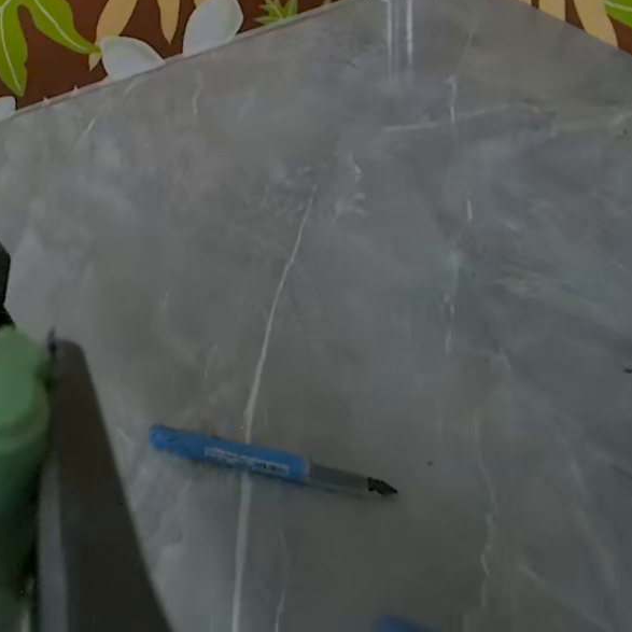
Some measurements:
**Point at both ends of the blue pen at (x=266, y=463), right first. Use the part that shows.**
(x=396, y=493) and (x=150, y=436)

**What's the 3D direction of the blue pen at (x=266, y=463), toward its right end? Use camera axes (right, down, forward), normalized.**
[1.00, 0.06, 0.03]

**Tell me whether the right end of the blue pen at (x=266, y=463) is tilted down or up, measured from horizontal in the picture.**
Down.

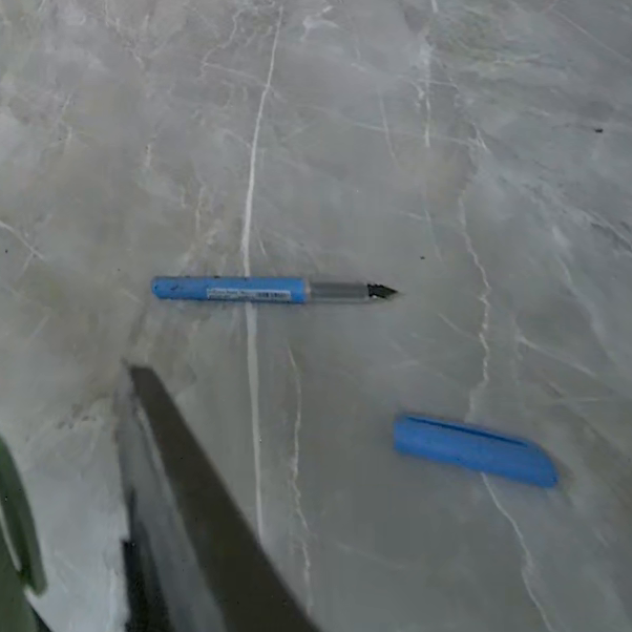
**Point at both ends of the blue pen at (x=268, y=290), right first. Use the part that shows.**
(x=397, y=293) and (x=152, y=288)

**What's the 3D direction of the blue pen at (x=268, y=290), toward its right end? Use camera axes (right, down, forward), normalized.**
[1.00, -0.05, 0.03]

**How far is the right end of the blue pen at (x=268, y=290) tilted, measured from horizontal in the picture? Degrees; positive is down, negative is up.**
1

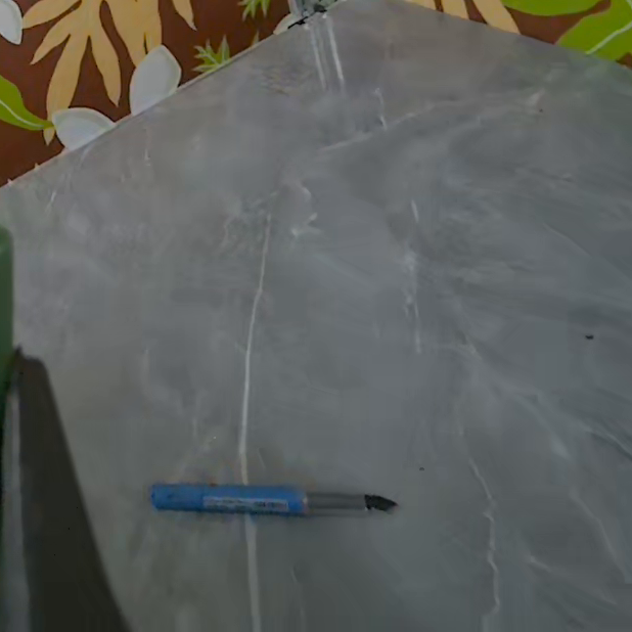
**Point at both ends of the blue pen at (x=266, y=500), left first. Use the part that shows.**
(x=150, y=496) and (x=396, y=504)

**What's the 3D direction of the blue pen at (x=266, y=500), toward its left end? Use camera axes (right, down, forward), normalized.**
[-0.99, 0.14, -0.02]

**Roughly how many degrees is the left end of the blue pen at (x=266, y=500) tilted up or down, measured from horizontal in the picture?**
2° up.

